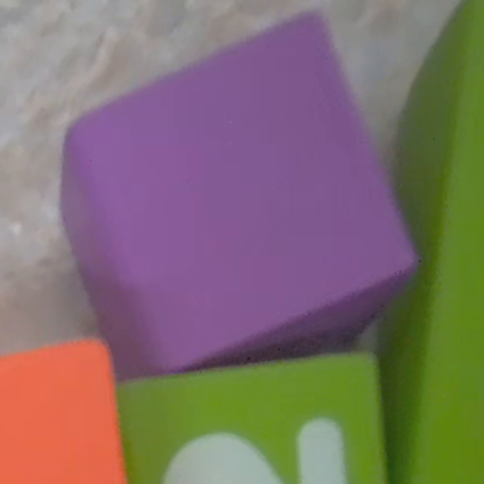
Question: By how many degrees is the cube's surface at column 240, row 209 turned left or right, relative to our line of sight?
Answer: right by 12 degrees

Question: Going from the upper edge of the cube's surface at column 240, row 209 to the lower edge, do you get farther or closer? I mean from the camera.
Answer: closer

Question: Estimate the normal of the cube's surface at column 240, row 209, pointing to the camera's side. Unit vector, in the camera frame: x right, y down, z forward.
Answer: x=0.19, y=-0.50, z=-0.85

